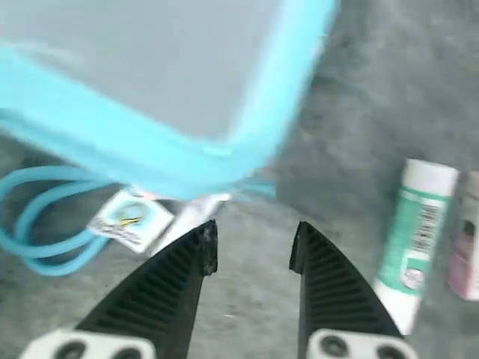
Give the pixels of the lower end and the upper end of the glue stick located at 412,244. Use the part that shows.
390,329 and 433,161
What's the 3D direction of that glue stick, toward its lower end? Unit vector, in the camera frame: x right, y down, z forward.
(-0.14, 0.97, 0.19)
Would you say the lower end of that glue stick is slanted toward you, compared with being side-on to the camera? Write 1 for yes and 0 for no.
0
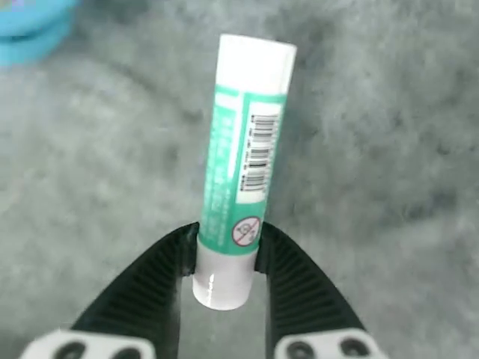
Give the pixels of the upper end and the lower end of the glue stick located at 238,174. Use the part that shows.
259,38 and 217,309
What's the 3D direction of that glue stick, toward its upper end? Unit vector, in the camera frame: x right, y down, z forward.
(0.14, -0.91, -0.40)
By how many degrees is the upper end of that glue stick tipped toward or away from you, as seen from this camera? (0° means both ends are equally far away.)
Toward by 27°.
